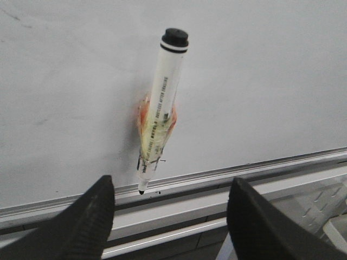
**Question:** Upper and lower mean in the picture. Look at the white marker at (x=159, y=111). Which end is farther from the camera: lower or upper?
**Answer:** The lower end.

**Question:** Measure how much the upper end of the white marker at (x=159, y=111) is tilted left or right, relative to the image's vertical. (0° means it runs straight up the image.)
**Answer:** Right by 12°.

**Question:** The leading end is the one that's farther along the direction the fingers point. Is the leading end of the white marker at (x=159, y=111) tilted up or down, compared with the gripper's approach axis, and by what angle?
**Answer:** Down by 72°.

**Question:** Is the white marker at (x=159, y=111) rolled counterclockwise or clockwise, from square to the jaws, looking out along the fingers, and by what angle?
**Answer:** Clockwise by 9°.

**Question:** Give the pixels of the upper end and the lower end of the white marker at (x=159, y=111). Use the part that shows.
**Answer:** (x=176, y=28) and (x=142, y=193)

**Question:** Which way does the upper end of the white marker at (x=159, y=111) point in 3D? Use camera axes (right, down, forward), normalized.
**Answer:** x=0.20, y=-0.74, z=-0.64

